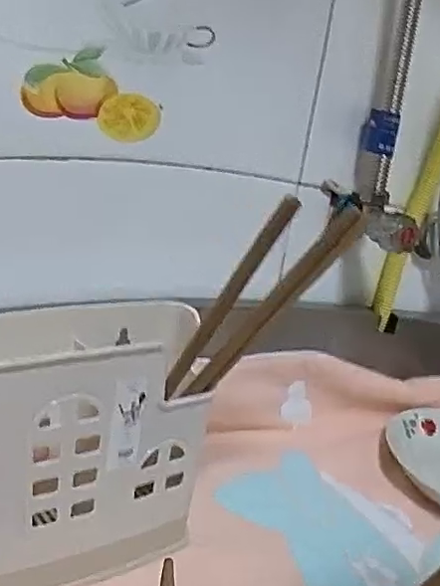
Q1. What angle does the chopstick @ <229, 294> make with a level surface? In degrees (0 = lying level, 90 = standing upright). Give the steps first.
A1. Ends: upper <295, 196>; lower <164, 395>
Axis, lower to upper (right, down, forward): (0.46, -0.75, -0.47)
Up: (0.18, -0.96, -0.23)
Result: 65 degrees.

